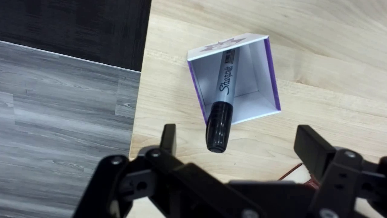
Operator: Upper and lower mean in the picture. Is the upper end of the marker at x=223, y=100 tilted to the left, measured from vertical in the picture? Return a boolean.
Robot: False
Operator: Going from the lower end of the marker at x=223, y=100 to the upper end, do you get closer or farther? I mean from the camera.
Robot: Farther.
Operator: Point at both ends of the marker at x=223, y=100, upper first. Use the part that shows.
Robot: x=232, y=47 and x=214, y=152
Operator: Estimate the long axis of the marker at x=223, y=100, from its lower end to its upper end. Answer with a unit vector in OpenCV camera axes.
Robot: x=0.21, y=-0.86, z=0.46
